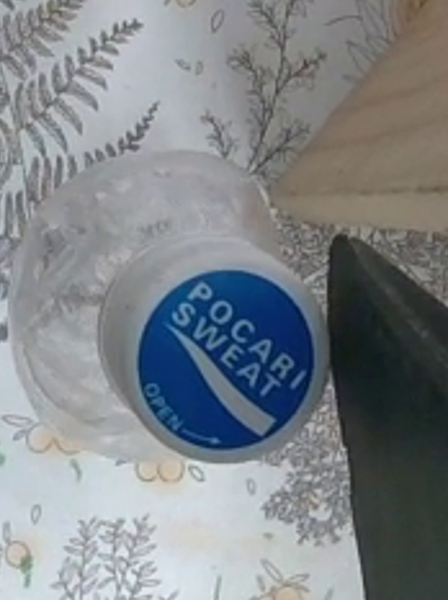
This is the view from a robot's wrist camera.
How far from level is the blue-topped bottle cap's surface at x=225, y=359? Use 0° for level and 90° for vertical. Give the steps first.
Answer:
Normal (right, down, forward): x=0.16, y=0.10, z=-0.98
Up: x=0.16, y=0.09, z=-0.98
Result: 1°
